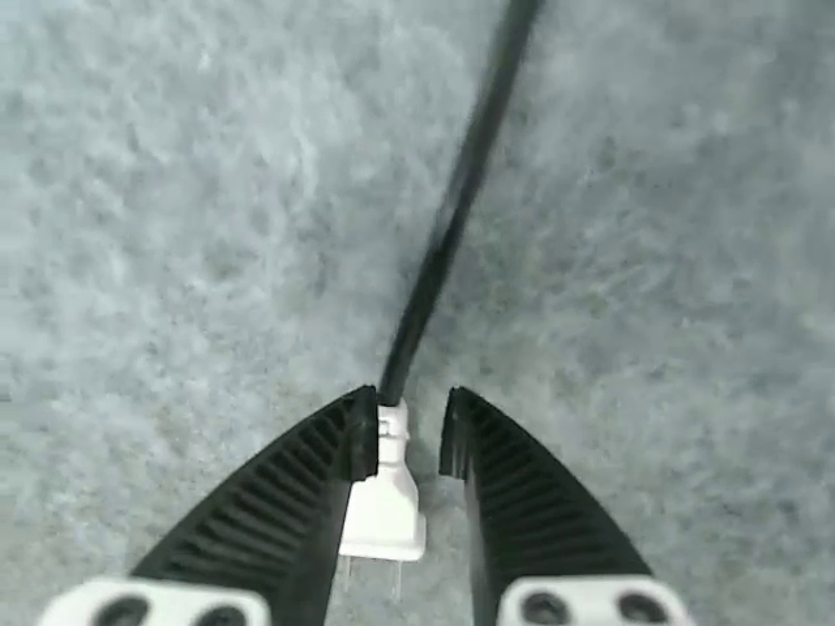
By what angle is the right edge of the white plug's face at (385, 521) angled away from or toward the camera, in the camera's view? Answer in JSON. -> {"direction": "away", "degrees": 4}
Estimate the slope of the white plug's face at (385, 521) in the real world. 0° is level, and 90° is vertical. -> 13 degrees
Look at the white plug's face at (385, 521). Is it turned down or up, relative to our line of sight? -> Down
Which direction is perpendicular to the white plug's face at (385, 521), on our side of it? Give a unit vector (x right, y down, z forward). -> (0.11, 0.23, -0.97)
